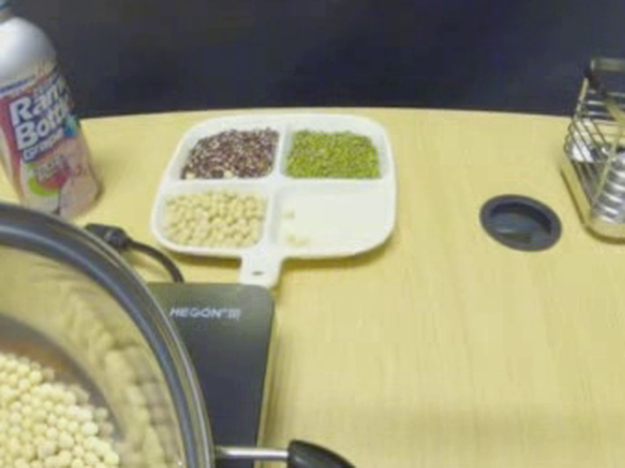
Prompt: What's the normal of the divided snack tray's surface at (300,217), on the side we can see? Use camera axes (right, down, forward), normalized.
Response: [-0.08, -0.72, -0.69]

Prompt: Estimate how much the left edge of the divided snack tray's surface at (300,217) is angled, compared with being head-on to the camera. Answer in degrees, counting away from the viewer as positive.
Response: 8

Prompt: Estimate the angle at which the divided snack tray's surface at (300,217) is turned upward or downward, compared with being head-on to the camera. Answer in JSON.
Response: {"direction": "up", "degrees": 48}

